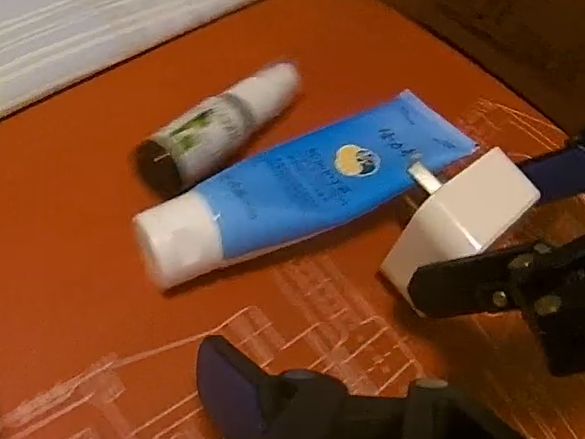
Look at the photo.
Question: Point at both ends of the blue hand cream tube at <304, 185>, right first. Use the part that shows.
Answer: <459, 108> and <143, 258>

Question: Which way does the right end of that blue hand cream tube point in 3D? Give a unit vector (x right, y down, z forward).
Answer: (0.82, -0.39, 0.41)

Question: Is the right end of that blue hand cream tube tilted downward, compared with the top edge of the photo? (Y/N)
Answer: N

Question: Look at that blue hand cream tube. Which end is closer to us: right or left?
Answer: left

